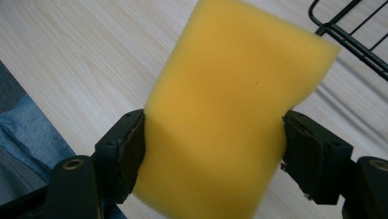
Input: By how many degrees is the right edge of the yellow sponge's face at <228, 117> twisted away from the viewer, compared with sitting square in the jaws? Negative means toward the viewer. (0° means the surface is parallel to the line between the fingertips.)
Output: -5
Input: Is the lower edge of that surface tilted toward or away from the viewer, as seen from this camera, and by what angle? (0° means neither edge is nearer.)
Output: away from the viewer by 3 degrees
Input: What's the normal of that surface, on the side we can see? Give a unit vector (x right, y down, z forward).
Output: (-0.07, 0.02, -1.00)
